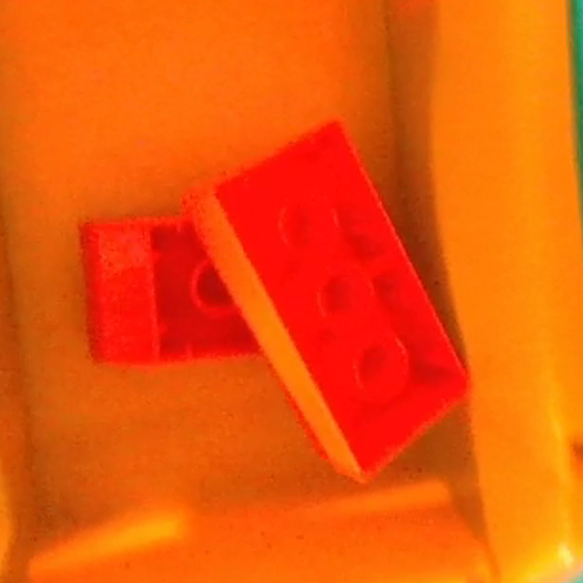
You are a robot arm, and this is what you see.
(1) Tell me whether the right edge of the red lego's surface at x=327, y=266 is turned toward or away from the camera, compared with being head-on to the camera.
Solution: Away from the camera
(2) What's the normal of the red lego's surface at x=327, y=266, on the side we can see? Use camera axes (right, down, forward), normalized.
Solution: (0.39, -0.04, -0.92)
